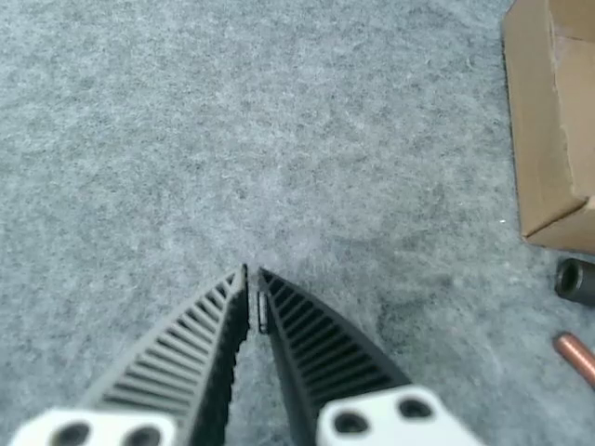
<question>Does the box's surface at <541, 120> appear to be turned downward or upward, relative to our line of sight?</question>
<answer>Upward</answer>
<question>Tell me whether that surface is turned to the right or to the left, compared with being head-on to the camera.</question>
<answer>To the left</answer>
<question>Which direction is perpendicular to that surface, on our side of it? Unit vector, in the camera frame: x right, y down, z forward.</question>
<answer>(-0.98, -0.18, 0.00)</answer>
